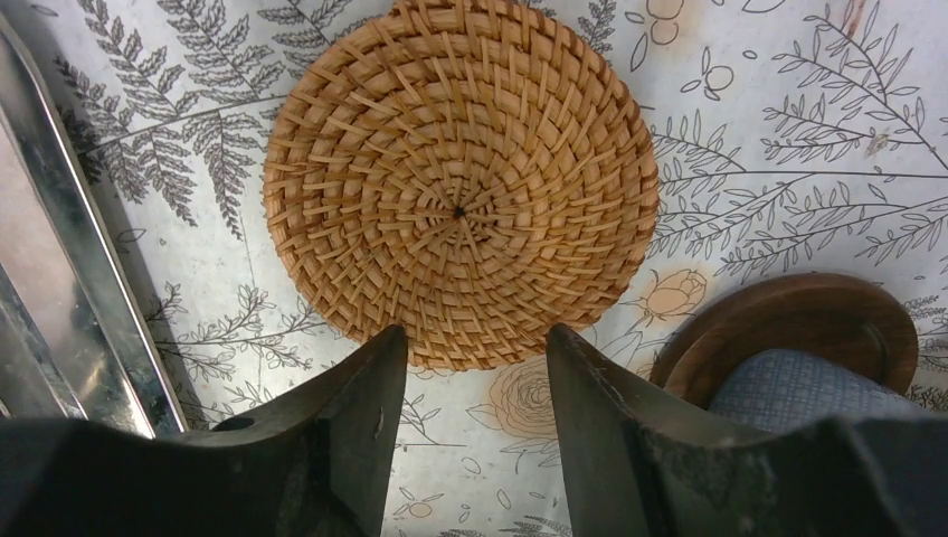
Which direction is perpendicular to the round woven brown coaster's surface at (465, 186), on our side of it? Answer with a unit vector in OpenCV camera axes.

x=0.01, y=0.45, z=-0.89

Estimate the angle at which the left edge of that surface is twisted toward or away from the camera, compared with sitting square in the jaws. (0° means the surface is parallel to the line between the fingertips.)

Toward by 1 degree

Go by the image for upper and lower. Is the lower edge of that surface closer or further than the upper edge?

Further

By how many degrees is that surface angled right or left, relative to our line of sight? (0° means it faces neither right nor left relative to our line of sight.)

0 degrees

